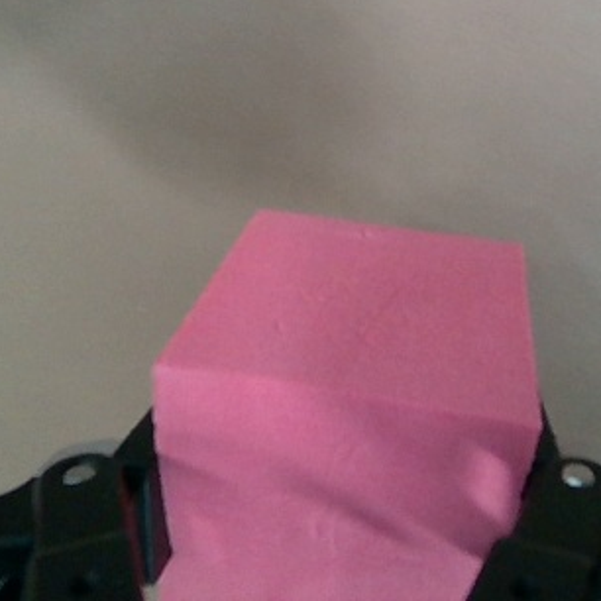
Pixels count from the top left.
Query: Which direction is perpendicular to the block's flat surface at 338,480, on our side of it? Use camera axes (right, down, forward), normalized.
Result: (-0.23, 0.47, -0.85)
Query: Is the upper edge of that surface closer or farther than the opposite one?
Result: closer
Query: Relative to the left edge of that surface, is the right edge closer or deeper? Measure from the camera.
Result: closer
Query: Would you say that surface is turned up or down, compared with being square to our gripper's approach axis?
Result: down
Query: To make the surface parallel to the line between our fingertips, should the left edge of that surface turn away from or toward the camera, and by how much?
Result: turn it toward the camera by 6°
